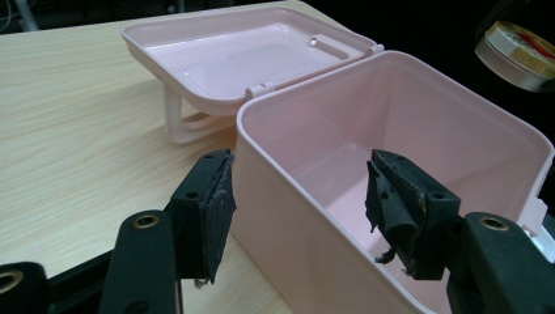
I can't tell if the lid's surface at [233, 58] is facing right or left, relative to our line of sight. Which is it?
Right.
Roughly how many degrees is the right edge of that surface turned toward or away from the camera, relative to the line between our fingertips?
Away by 10°.
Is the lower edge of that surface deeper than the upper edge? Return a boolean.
False
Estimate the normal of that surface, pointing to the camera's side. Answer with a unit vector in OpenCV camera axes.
(0.18, -0.69, -0.70)
